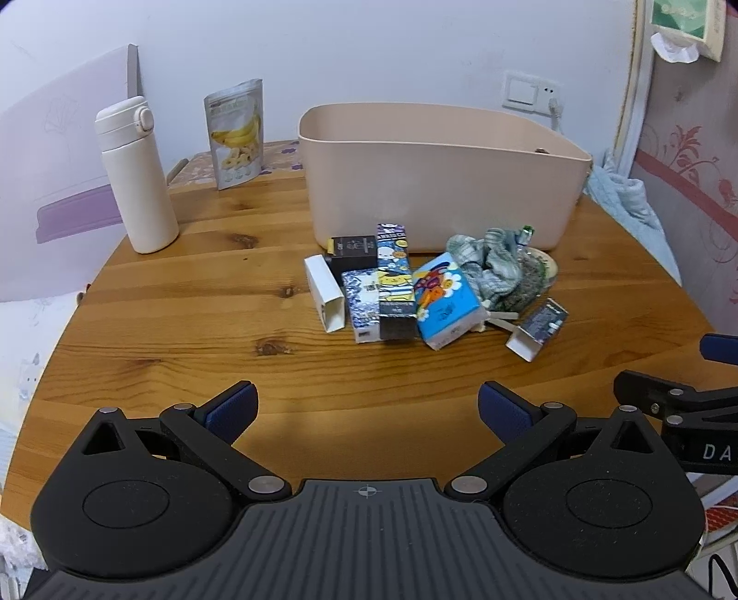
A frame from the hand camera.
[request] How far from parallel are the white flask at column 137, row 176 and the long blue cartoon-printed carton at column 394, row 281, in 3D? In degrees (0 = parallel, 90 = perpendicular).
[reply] 89°
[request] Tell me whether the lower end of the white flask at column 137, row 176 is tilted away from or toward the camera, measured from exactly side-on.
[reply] Away
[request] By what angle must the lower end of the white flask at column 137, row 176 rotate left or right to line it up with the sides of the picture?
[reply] Turn it left by 13°
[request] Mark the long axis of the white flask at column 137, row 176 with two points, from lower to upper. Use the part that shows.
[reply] column 158, row 250 and column 123, row 100
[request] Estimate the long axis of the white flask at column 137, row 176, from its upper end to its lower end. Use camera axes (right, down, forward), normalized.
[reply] [-0.07, 0.73, 0.68]
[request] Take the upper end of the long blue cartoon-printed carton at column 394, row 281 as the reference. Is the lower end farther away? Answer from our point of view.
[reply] No
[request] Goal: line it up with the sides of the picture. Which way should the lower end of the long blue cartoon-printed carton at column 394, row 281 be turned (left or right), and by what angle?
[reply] Turn it left by 4°
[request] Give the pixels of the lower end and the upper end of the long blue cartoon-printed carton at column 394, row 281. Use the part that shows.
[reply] column 398, row 339 and column 390, row 223
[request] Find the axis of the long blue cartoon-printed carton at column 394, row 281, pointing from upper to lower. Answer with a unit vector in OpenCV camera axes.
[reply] [-0.01, 0.70, -0.72]
